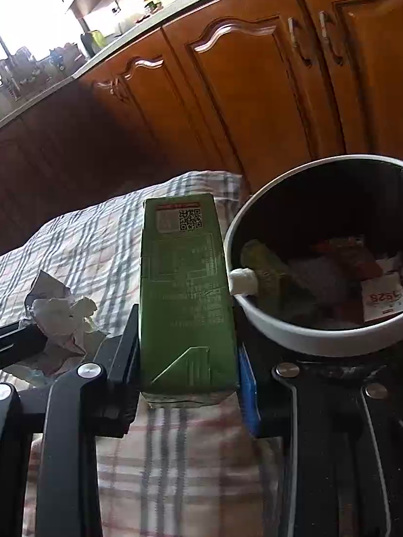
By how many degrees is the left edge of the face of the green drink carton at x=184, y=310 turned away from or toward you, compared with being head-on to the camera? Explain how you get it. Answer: Normal (right, down, forward): (0.00, -0.51, -0.86)
Result: 3 degrees away from me
